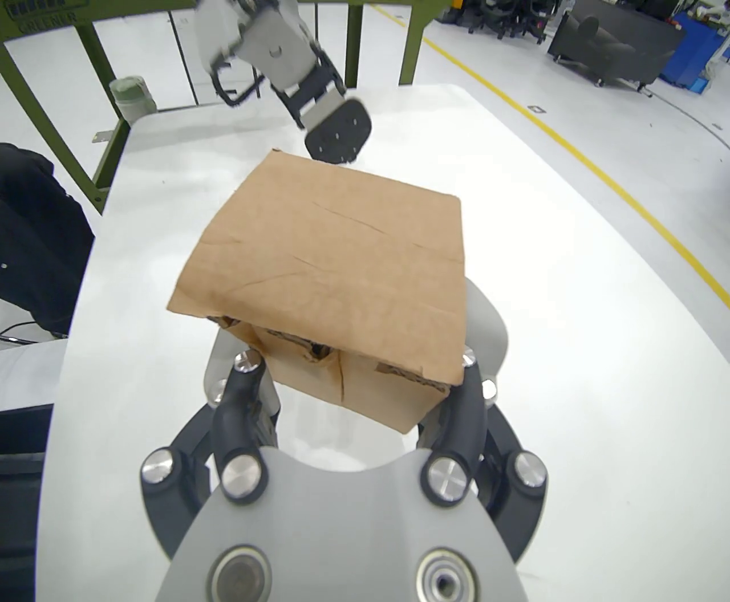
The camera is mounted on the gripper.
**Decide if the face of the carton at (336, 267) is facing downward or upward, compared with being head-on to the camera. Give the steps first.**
Normal (right, down, forward): [0.12, -0.50, -0.86]
Result: upward

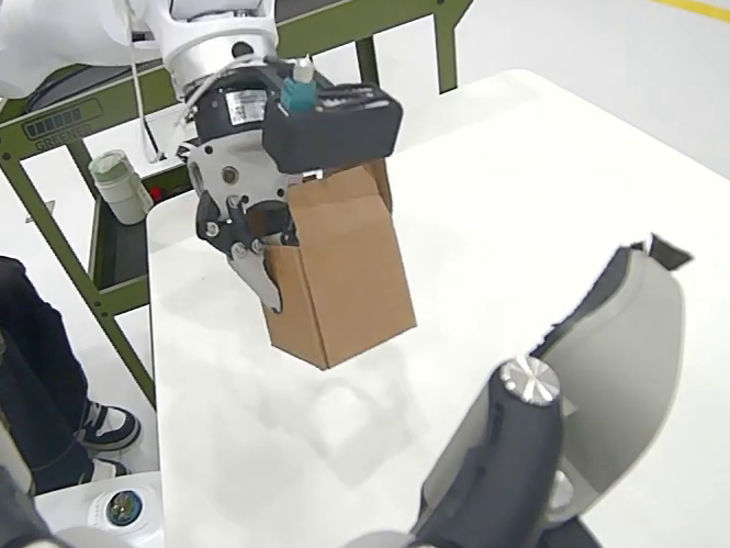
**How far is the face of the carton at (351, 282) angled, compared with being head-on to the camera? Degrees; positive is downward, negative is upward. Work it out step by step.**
Normal (right, down, forward): [0.57, 0.09, -0.81]
Result: 7

